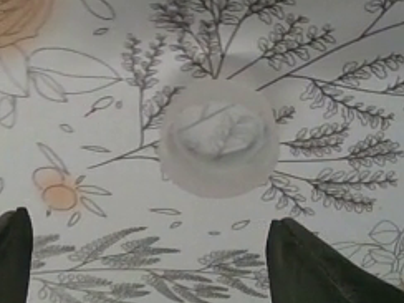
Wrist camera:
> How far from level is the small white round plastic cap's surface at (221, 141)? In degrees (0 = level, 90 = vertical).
2°
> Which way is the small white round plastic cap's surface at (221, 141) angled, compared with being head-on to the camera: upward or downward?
Down
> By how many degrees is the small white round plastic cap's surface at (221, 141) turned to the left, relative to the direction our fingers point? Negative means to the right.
5
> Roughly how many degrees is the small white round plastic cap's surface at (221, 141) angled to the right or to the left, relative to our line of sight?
0°
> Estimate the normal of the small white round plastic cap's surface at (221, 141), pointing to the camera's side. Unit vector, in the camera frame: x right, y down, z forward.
x=-0.03, y=0.55, z=-0.84
